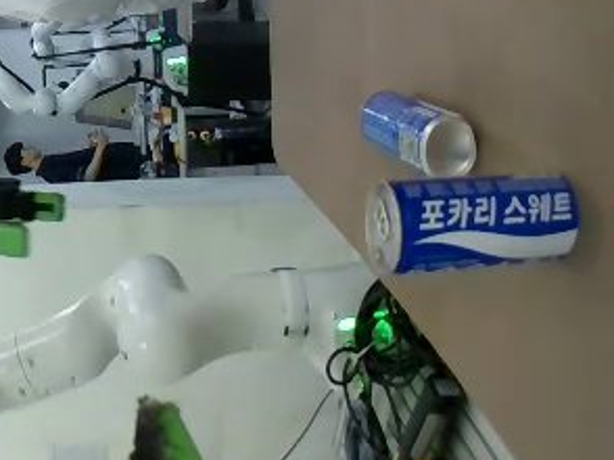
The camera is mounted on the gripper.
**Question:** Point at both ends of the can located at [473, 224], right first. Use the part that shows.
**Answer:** [579, 217] and [366, 230]

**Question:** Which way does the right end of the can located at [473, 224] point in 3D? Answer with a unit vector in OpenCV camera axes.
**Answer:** x=0.96, y=-0.05, z=0.26

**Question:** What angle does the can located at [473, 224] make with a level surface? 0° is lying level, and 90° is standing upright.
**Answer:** 88°

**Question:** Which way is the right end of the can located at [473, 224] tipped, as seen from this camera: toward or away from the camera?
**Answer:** Away from the camera

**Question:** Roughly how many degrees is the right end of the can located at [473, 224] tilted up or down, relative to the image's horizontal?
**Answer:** Up by 4°

